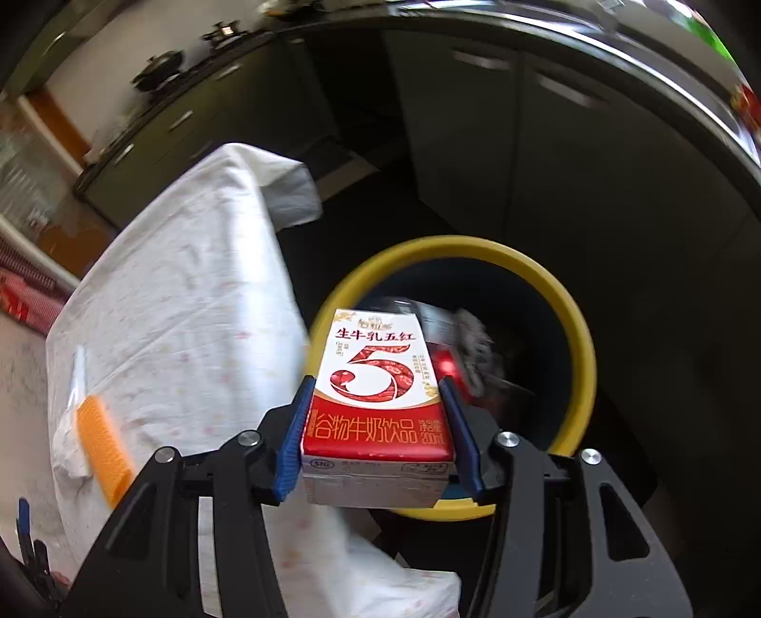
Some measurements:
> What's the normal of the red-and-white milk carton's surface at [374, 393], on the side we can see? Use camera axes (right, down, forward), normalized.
(0.07, -0.87, -0.49)
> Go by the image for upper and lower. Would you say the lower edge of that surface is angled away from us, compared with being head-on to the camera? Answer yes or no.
No.
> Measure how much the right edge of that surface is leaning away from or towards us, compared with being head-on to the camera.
Away from us by 4°.
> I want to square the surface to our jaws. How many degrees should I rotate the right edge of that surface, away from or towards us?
Turn it towards us by 3°.
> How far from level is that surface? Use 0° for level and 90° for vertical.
39°.
